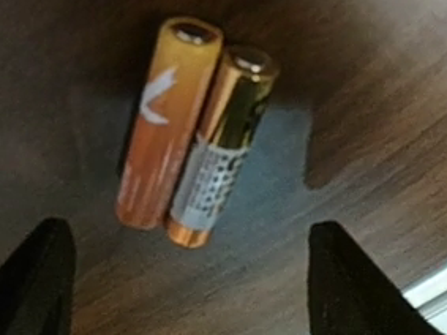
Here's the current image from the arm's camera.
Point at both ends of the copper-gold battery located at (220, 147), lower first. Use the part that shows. (182, 245) and (255, 48)
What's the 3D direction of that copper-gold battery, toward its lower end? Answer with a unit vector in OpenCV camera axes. [-0.27, 0.74, 0.62]
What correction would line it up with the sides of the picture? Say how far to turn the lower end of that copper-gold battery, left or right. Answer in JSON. {"turn": "right", "degrees": 20}
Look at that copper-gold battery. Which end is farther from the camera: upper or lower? The lower end.
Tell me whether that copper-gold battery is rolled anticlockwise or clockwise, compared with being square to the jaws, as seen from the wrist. Clockwise.
